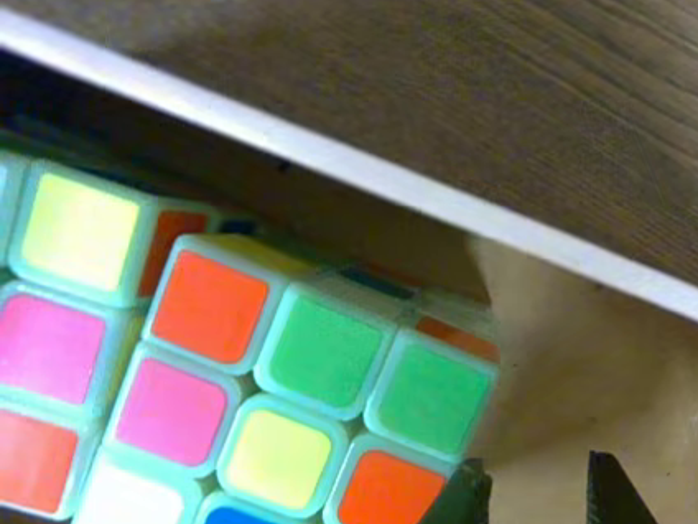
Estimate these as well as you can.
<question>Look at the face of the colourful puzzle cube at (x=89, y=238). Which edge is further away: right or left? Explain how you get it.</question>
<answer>Normal (right, down, forward): (-0.22, 0.03, -0.97)
Result: the left edge</answer>
